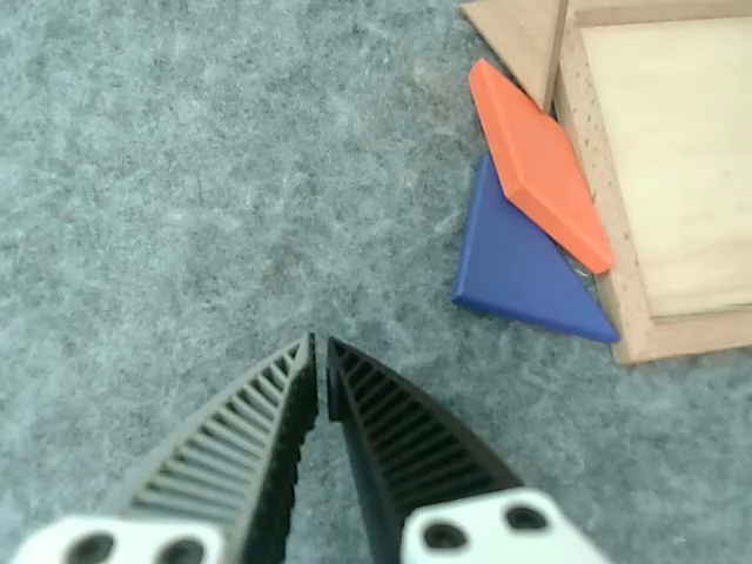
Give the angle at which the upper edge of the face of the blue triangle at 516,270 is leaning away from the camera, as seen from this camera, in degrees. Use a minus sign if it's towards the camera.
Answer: 15
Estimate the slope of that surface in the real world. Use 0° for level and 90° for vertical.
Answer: 7°
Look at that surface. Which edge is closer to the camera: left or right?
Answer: The left edge
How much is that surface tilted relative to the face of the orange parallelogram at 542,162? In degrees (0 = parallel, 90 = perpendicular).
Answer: 22°
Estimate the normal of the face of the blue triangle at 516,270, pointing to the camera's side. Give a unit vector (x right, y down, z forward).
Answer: x=0.21, y=-0.21, z=-0.96
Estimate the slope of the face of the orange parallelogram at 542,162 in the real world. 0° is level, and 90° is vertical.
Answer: 28°
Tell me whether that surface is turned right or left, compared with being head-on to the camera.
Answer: Right
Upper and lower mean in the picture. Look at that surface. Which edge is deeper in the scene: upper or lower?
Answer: The upper edge
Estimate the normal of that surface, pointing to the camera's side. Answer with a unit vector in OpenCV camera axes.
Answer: x=0.49, y=-0.39, z=-0.78
